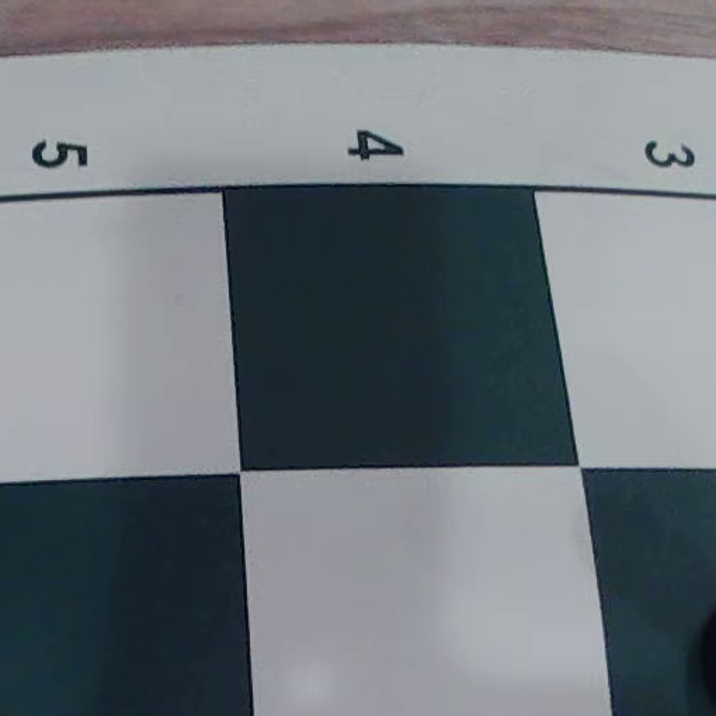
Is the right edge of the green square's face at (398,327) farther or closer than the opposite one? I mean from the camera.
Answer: farther
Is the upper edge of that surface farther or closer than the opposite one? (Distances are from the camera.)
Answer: farther
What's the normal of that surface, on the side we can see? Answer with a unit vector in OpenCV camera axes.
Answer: [0.11, -0.48, -0.87]
